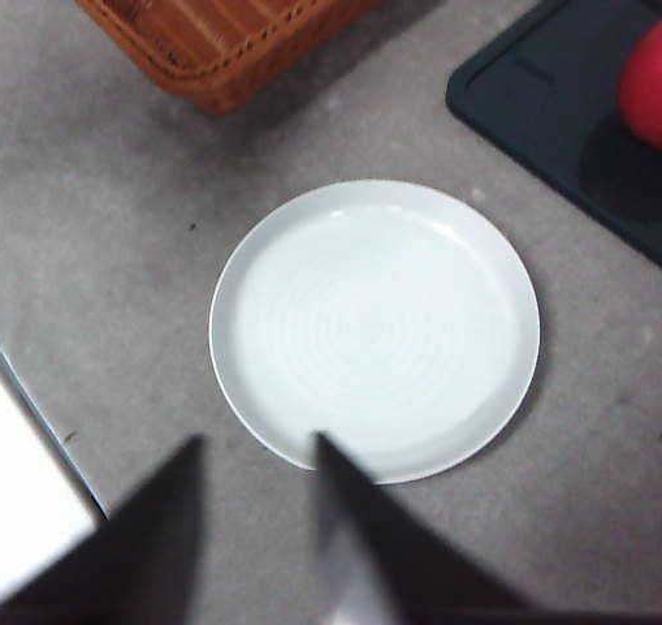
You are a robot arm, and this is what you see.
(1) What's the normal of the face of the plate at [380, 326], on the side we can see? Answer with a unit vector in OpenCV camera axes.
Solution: [-0.07, -0.37, -0.92]
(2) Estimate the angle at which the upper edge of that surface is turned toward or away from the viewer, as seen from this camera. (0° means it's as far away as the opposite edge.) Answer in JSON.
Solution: {"direction": "away", "degrees": 21}
